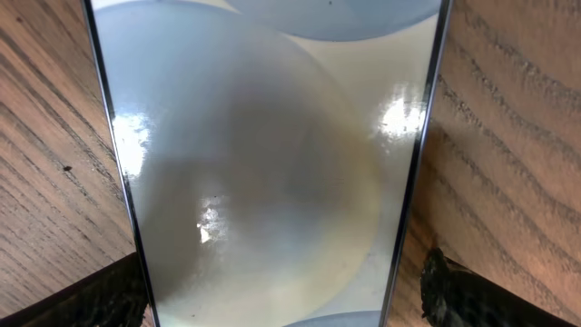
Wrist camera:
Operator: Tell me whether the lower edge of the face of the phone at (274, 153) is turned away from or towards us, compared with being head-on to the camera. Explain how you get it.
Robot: Normal (right, down, forward): x=0.02, y=0.36, z=-0.93
Result: away
